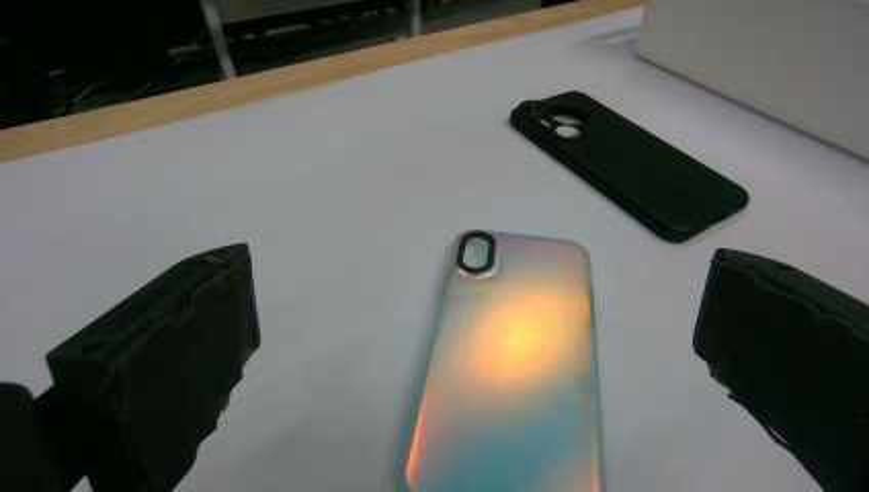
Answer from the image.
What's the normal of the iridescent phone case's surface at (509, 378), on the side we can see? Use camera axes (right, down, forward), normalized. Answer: [0.01, -0.67, -0.74]
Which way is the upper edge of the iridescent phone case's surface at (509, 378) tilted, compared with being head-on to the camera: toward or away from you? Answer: Away.
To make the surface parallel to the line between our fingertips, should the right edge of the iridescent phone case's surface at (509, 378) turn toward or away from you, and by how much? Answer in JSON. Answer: {"turn": "toward", "degrees": 1}
